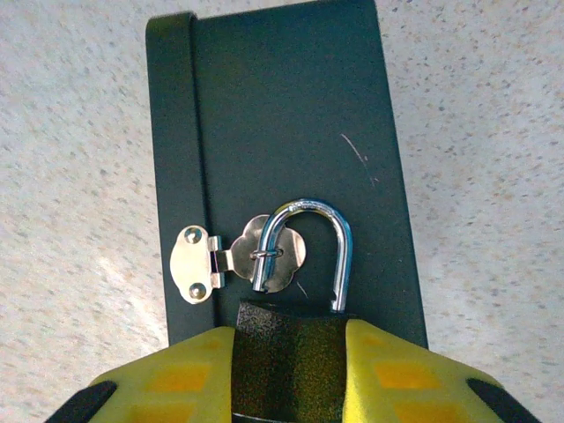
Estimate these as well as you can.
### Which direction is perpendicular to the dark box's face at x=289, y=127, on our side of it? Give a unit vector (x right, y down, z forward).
x=-0.09, y=-0.08, z=-0.99

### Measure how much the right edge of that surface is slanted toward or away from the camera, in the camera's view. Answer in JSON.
{"direction": "toward", "degrees": 4}

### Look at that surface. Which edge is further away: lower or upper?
Upper.

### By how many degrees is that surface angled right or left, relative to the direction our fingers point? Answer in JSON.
{"direction": "left", "degrees": 5}

